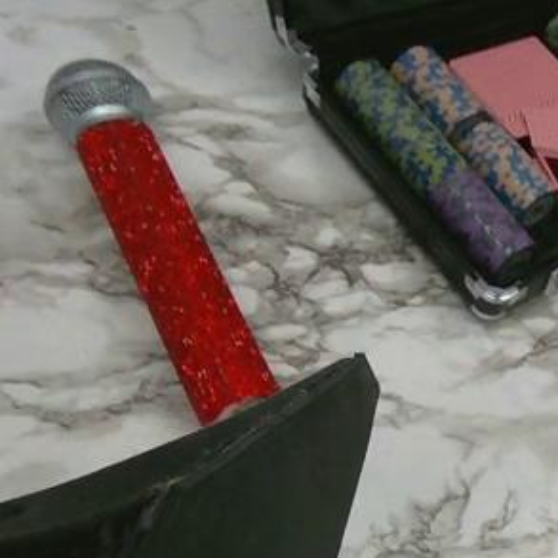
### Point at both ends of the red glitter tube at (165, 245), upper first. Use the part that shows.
(80, 62) and (241, 410)

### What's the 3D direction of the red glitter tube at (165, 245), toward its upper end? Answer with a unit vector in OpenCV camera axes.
x=-0.37, y=-0.80, z=0.47

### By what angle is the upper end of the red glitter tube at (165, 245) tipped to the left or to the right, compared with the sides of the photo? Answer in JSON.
{"direction": "left", "degrees": 25}

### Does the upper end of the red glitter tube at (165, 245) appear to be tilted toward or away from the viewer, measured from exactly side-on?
Away

